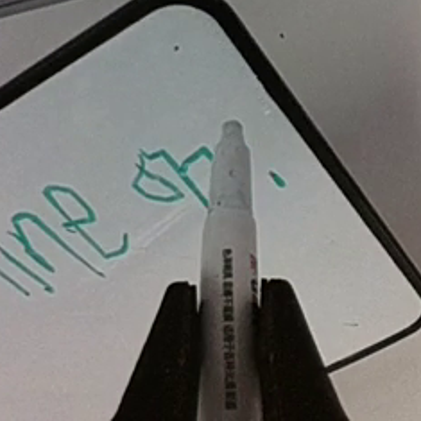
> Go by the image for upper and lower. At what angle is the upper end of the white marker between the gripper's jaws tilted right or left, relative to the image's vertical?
Right by 1°.
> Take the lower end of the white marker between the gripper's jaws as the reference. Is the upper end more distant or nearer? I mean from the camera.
More distant.
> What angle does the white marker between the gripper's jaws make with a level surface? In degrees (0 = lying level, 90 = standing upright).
21°.
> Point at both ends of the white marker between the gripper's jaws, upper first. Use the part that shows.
(232, 120) and (228, 420)
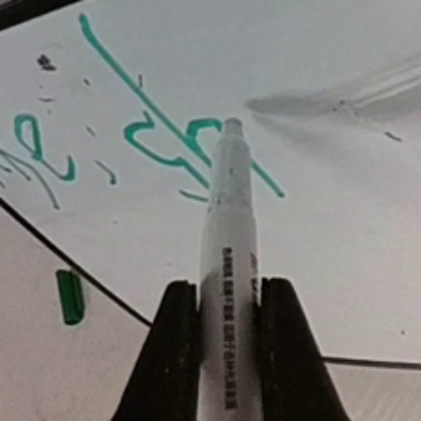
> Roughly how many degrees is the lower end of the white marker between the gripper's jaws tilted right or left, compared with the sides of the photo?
Left by 1°.
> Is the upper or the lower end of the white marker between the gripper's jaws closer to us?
The lower end.
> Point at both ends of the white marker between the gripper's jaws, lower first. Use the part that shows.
(229, 420) and (232, 120)
